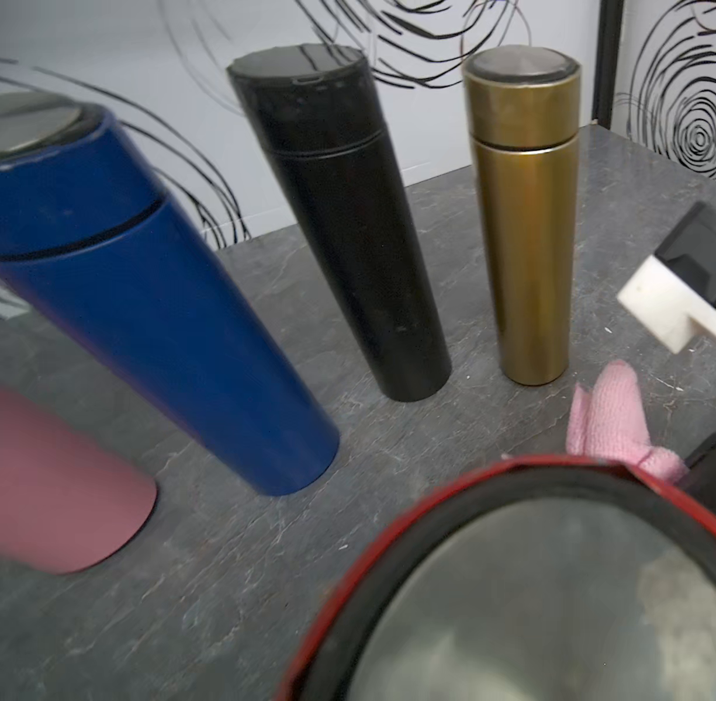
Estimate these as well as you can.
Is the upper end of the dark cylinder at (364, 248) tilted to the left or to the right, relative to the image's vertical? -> left
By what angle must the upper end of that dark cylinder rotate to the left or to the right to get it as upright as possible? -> turn it 1° left
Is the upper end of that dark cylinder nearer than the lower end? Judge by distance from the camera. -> yes
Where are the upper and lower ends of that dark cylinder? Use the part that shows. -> (290, 46) and (419, 400)
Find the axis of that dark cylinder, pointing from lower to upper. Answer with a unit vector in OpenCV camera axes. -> (-0.31, -0.68, -0.67)
